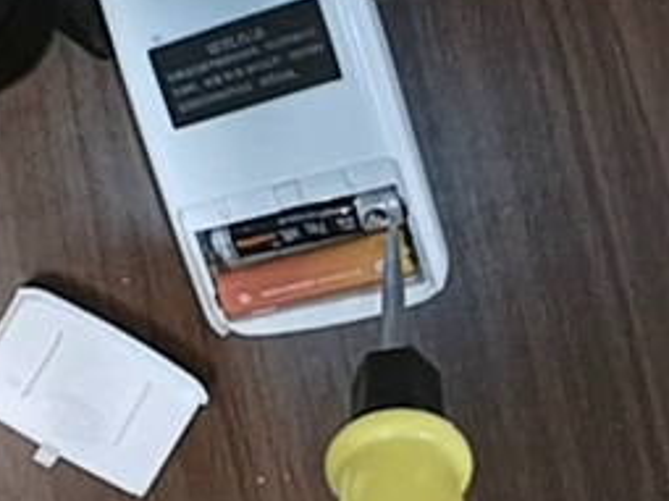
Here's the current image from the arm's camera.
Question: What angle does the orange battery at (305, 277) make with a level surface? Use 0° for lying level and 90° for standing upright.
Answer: 21°

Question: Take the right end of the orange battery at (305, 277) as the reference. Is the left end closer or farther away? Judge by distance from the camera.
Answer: farther away

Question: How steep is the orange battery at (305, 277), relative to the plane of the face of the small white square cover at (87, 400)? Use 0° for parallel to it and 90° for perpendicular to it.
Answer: 19°

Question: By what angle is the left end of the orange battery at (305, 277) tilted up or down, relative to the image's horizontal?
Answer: down by 14°

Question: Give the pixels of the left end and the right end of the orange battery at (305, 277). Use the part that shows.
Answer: (219, 298) and (390, 256)

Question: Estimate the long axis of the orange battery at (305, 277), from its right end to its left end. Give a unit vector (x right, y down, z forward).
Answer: [-0.95, 0.24, 0.21]

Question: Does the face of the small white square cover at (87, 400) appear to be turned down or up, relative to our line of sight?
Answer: down

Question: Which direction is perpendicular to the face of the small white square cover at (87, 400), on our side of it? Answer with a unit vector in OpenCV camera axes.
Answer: [0.17, 0.18, -0.97]

